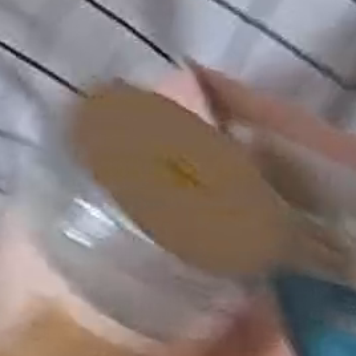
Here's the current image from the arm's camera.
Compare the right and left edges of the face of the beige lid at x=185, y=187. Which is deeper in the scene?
right
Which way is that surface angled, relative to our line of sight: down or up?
up
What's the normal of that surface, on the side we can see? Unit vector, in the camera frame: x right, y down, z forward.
x=0.56, y=-0.65, z=-0.51
